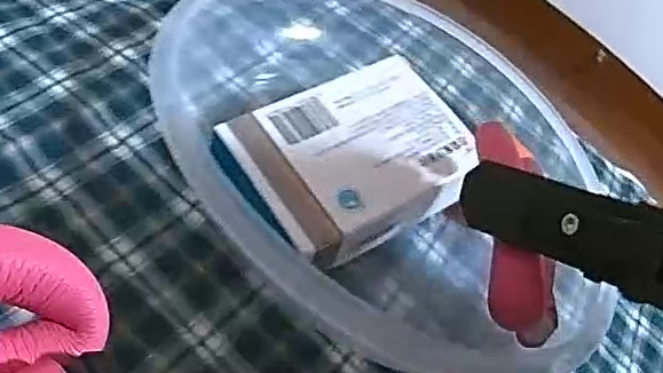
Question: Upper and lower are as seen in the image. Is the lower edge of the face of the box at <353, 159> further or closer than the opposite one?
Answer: Closer

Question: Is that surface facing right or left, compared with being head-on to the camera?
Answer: Right

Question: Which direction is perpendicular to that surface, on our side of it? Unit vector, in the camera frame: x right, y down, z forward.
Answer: x=0.23, y=-0.62, z=-0.75

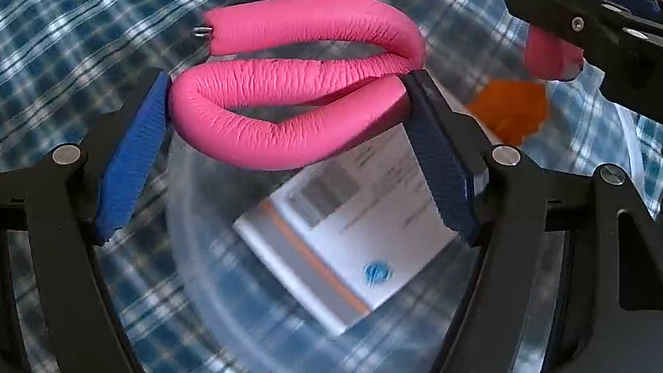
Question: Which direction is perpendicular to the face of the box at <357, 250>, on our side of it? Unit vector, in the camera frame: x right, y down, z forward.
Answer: x=-0.03, y=-0.08, z=-1.00

